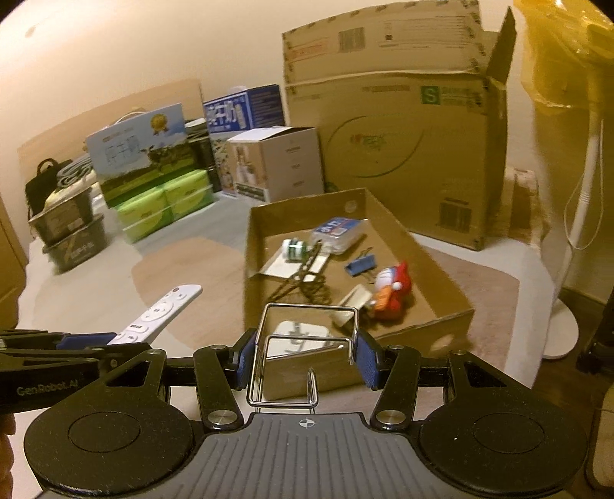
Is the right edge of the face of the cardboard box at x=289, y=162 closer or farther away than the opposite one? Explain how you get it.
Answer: Normal (right, down, forward): x=0.66, y=0.30, z=-0.69
Result: farther away
